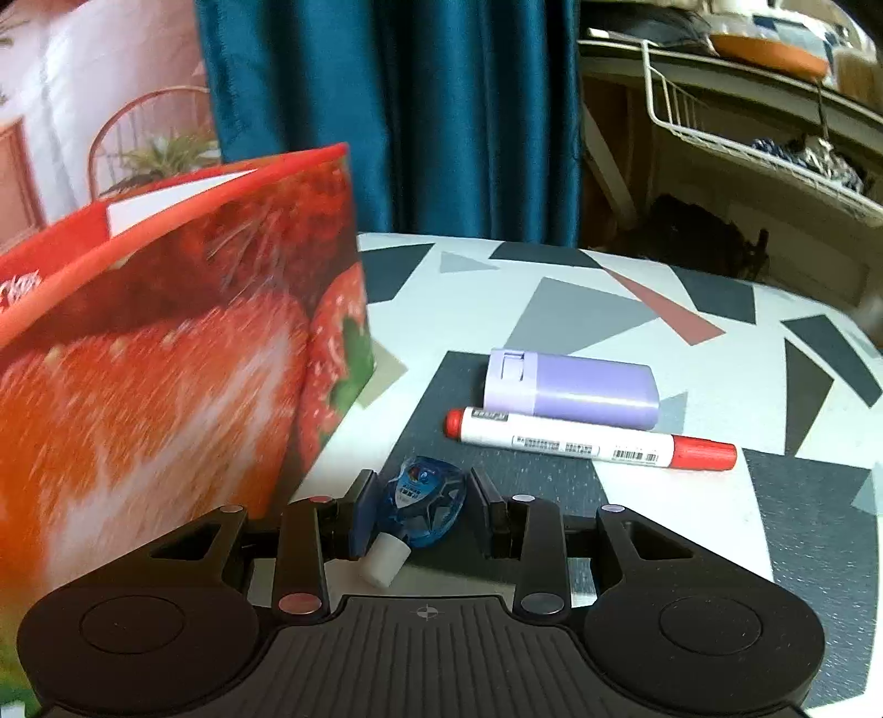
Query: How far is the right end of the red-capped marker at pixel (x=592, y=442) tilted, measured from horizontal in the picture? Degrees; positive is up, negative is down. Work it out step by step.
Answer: Ends: right (x=736, y=459); left (x=444, y=422)
Result: -7
